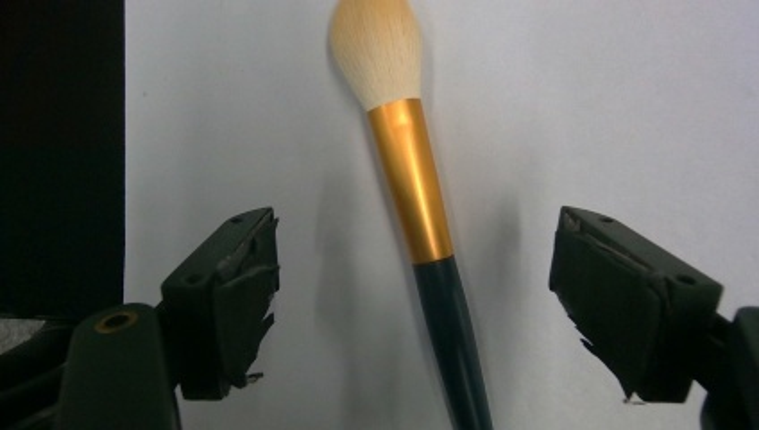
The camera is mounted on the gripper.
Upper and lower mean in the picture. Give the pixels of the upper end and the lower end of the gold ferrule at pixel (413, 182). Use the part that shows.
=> (393, 101) and (434, 260)
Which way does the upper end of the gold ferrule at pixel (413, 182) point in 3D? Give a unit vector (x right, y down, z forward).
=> [-0.25, -0.97, 0.01]
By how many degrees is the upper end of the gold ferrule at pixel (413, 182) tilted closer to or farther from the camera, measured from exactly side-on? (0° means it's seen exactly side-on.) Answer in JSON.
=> {"direction": "farther", "degrees": 4}
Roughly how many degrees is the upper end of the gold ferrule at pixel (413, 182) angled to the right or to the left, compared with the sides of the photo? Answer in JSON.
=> {"direction": "left", "degrees": 15}
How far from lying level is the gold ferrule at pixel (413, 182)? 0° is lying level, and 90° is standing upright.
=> 3°
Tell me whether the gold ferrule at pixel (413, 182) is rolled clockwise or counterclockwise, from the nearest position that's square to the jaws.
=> CCW
